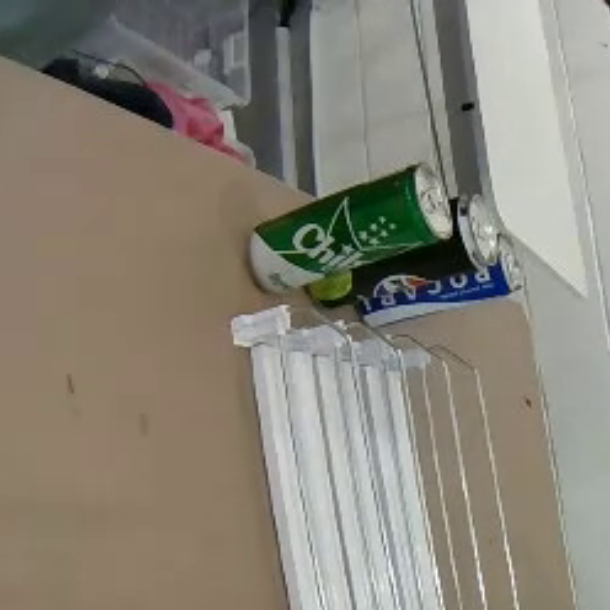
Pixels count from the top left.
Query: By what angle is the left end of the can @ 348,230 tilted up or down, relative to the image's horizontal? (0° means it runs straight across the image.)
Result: down by 20 degrees
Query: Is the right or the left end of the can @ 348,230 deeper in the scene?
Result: the left end
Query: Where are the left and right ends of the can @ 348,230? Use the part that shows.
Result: 252,267 and 446,196
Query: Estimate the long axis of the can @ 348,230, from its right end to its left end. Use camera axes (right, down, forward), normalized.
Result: x=-0.81, y=0.27, z=0.51
